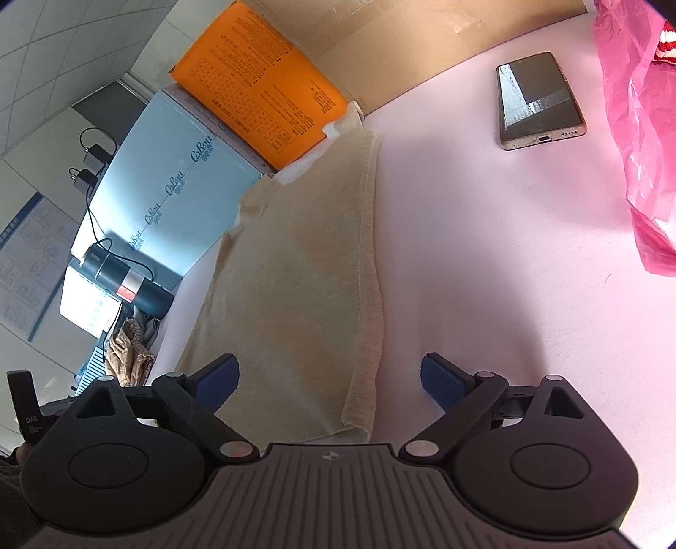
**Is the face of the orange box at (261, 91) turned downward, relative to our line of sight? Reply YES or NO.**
YES

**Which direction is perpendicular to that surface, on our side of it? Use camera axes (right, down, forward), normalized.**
(-0.03, 0.71, -0.71)

